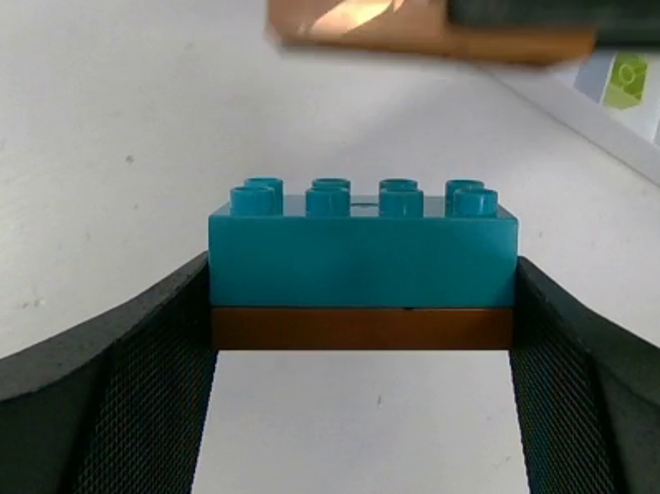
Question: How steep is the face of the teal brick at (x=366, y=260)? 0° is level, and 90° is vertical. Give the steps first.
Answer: Normal (right, down, forward): (-0.02, 0.18, -0.98)
Up: (0.36, -0.03, -0.93)
Result: 25°.

